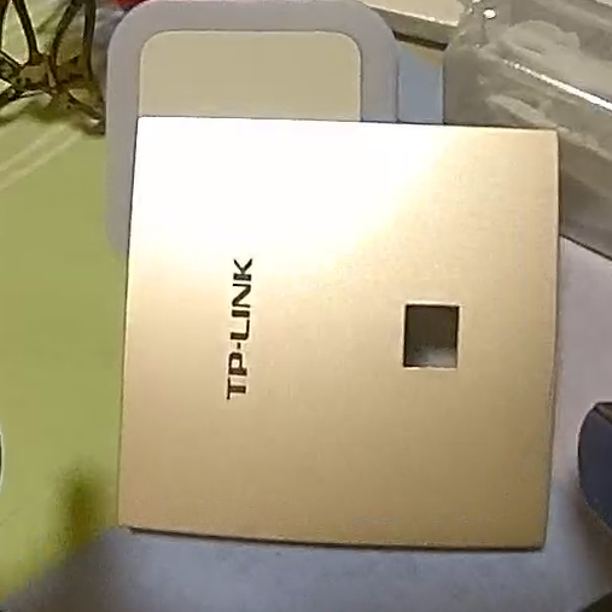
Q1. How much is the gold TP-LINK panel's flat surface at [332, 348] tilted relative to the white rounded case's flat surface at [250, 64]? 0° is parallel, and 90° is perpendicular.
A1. 2°

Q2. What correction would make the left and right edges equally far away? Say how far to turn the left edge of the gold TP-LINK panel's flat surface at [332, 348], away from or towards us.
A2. turn it 2° towards us

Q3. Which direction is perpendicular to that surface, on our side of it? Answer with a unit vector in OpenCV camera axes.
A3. (-0.06, -0.03, -1.00)

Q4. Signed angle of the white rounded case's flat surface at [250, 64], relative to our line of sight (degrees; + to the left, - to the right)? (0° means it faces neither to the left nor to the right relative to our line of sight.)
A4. 8

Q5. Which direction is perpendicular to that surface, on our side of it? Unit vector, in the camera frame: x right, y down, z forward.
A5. (-0.07, 0.01, -1.00)

